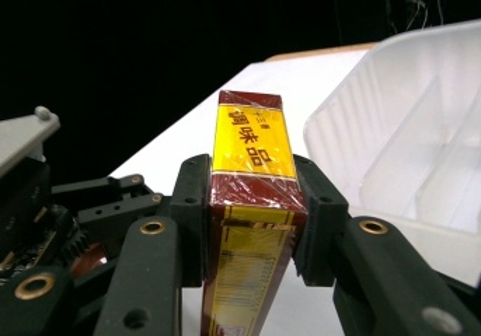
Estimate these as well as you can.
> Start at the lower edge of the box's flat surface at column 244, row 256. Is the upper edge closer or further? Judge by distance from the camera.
Closer
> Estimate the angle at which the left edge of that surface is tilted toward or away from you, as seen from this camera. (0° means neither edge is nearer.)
Toward me by 2°
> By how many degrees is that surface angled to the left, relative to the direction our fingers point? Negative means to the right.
2
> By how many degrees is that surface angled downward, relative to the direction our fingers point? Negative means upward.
18
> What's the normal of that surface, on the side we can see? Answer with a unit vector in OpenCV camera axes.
[0.02, 0.58, -0.81]
